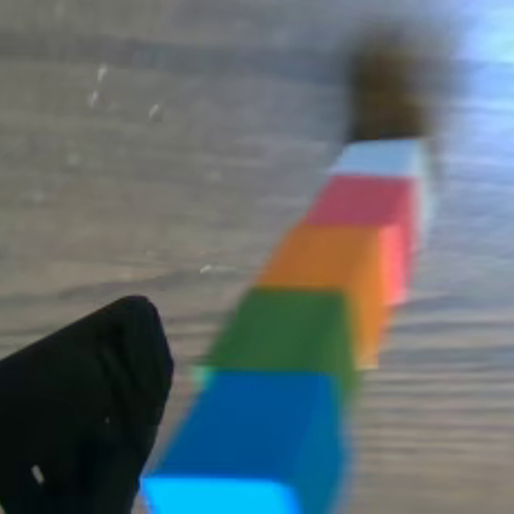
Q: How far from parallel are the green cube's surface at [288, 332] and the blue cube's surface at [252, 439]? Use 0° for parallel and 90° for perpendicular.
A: 3 degrees
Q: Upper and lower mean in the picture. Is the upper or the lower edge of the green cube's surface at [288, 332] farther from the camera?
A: Upper
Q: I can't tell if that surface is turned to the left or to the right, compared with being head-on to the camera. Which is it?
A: Left
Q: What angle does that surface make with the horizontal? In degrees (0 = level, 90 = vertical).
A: 88 degrees
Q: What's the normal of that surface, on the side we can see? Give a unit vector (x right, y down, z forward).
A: x=-0.22, y=-0.80, z=-0.56
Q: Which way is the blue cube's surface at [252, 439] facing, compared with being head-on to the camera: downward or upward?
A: Up
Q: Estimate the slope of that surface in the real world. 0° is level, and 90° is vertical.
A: 90 degrees
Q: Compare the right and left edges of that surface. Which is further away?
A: Left
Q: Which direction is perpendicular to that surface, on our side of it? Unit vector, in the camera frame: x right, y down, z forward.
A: x=-0.19, y=-0.82, z=-0.53
